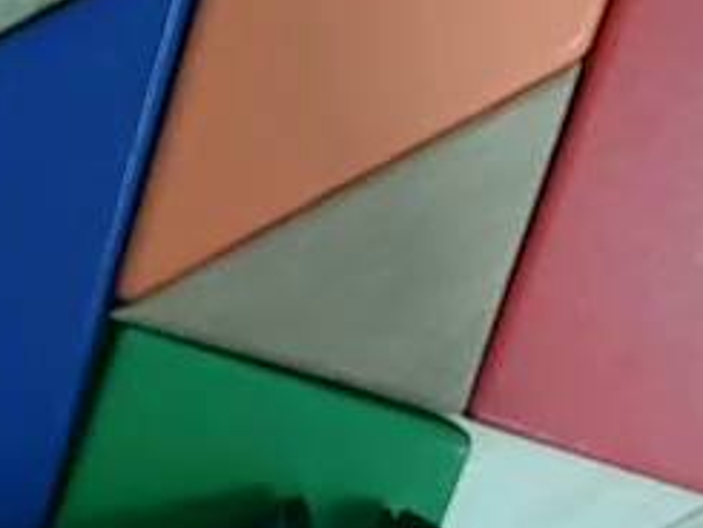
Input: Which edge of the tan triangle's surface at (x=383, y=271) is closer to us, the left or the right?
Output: the left edge
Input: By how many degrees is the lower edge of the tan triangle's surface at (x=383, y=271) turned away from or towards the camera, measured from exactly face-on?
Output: away from the camera by 7 deg
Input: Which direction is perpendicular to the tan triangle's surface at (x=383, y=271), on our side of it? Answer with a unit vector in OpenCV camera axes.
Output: [0.20, 0.11, -0.97]
